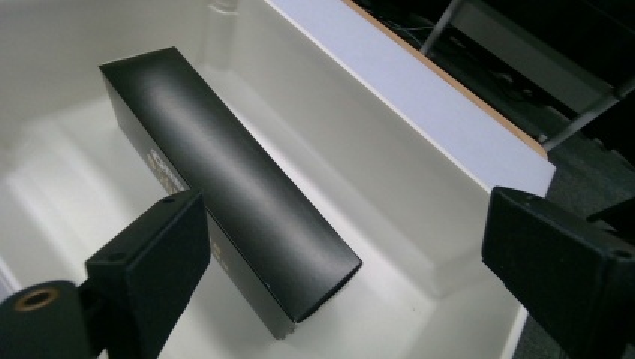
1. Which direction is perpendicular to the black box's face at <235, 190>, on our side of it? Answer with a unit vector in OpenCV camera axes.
(0.26, -0.51, -0.82)
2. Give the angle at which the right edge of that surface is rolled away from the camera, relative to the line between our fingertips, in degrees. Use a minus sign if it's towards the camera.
15
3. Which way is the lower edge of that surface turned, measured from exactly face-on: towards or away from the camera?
Towards.
